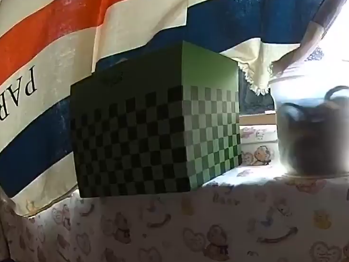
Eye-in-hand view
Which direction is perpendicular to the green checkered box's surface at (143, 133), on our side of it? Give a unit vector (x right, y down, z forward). (-0.56, 0.08, -0.83)
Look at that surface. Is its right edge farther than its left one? No.
